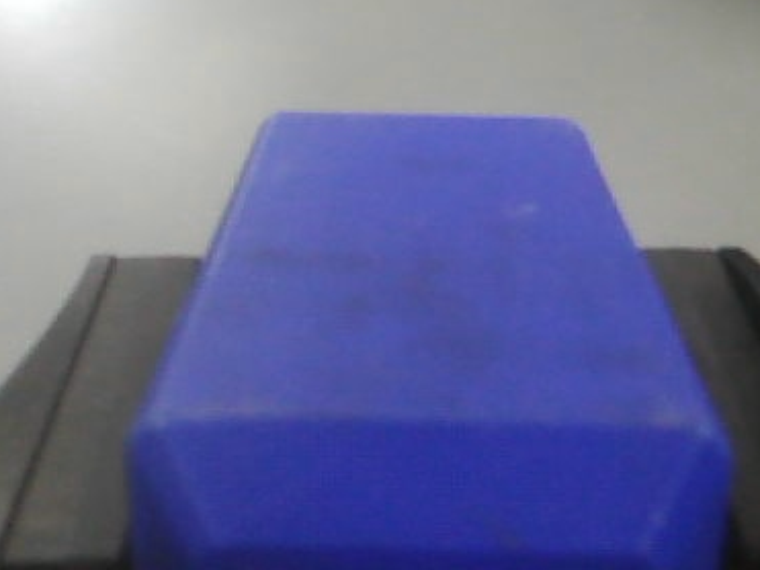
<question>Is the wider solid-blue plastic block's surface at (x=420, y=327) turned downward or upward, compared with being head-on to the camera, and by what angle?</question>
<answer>up by 53°</answer>
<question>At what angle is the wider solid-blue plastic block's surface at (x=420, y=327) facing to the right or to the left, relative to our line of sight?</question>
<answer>right by 2°</answer>
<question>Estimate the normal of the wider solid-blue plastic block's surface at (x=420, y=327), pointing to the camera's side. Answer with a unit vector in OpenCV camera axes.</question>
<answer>[0.01, -0.82, -0.57]</answer>
